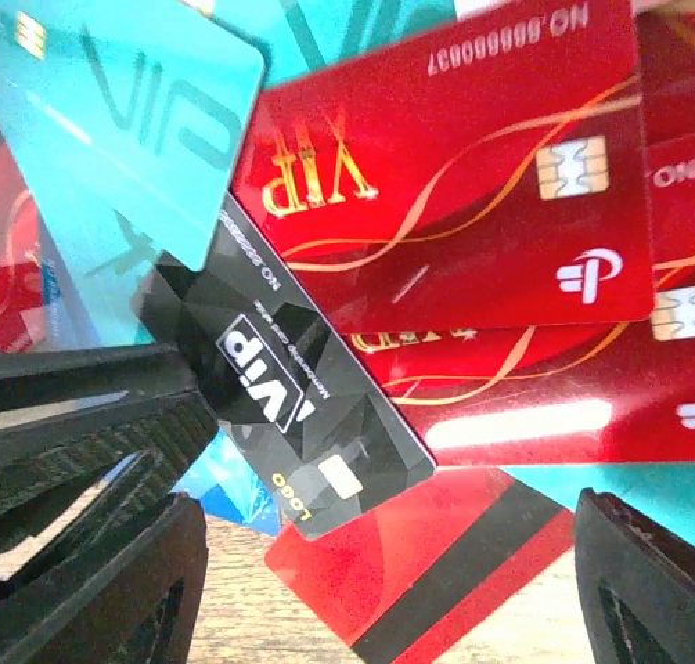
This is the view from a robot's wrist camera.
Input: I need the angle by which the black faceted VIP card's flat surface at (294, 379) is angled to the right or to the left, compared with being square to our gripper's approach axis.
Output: 27° to the left
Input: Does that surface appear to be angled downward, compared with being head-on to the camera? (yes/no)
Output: Yes
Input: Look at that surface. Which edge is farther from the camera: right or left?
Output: The left edge
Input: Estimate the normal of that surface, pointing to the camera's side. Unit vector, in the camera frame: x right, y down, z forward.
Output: x=-0.52, y=0.30, z=-0.80
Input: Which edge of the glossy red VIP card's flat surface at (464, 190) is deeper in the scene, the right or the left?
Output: The left edge
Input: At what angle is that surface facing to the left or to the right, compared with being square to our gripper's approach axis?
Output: 27° to the left
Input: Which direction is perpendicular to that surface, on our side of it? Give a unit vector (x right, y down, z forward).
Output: x=-0.52, y=0.29, z=-0.81
